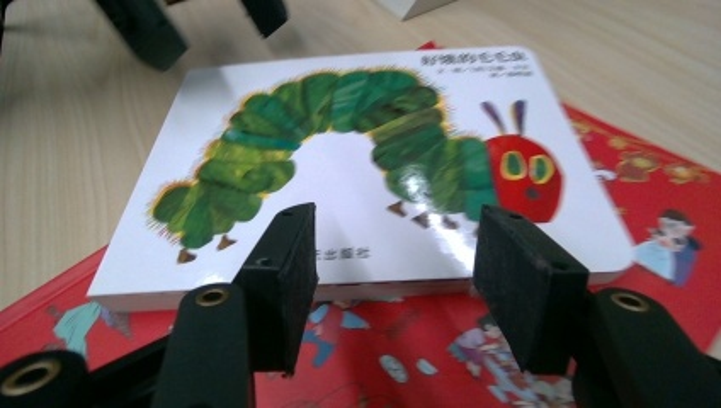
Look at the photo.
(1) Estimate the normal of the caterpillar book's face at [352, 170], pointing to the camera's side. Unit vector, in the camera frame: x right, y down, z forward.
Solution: x=-0.08, y=-0.58, z=-0.81
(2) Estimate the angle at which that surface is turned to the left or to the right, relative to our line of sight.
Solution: 7 degrees left
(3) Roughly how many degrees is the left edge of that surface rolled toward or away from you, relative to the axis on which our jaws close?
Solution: 5 degrees away
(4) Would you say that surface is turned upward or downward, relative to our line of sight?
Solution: up
